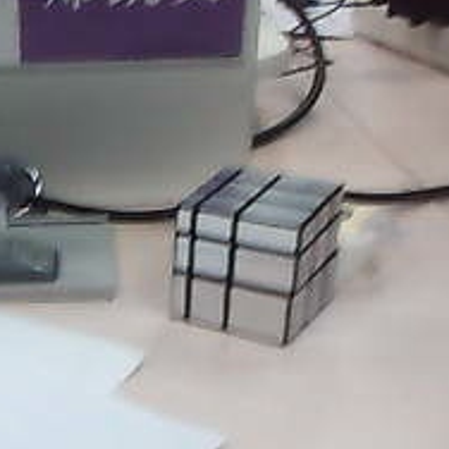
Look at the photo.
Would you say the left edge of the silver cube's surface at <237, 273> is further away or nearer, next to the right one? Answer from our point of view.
Further away
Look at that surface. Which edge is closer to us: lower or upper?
The upper edge
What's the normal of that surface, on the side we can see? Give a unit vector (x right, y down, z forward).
(-0.40, 0.31, -0.86)
